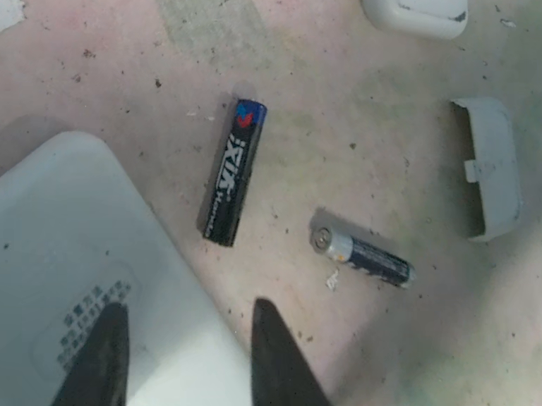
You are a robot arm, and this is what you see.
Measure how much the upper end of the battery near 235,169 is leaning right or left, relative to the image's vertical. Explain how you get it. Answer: Ends: upper 253,100; lower 215,242
Result: right by 15 degrees
